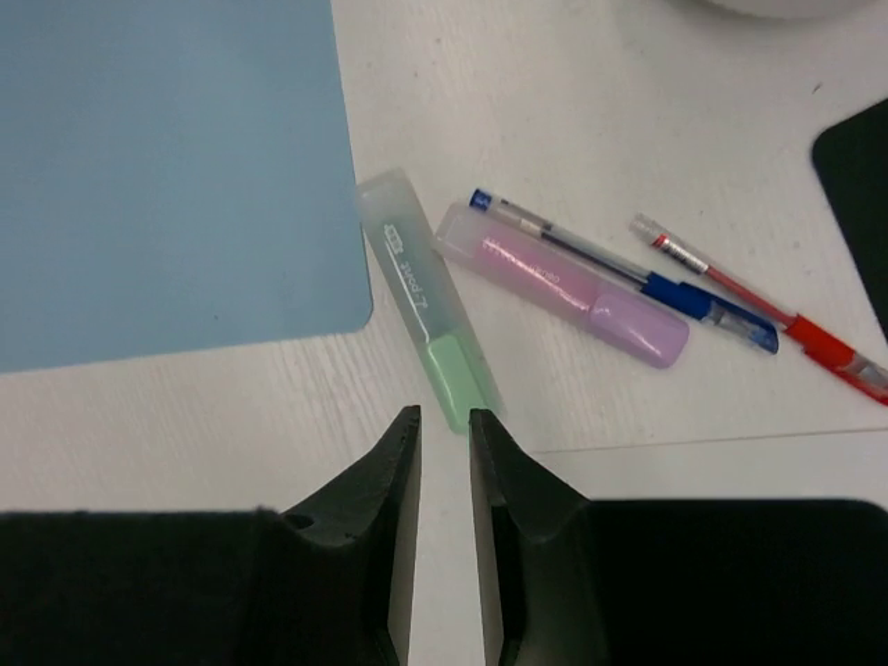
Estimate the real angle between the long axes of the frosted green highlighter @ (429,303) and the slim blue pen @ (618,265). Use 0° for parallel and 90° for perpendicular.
41°.

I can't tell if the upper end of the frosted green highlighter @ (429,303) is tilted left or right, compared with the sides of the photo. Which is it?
Left.

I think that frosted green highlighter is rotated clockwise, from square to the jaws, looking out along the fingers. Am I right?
No.

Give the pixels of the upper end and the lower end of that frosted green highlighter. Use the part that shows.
(373,178) and (482,425)

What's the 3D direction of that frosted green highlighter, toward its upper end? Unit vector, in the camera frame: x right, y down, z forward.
x=-0.40, y=-0.91, z=-0.04

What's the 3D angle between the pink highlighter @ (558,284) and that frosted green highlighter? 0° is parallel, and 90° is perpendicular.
38°.

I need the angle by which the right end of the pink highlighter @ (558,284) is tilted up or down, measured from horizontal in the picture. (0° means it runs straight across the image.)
28° down.

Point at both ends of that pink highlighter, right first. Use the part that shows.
(682,350) and (441,222)

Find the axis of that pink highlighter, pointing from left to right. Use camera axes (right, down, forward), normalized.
x=0.88, y=0.47, z=-0.03

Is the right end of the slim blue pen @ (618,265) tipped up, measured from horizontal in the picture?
No.

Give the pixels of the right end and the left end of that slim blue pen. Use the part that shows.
(781,343) and (472,196)

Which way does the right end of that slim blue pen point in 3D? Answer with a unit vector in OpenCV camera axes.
x=0.91, y=0.42, z=-0.01

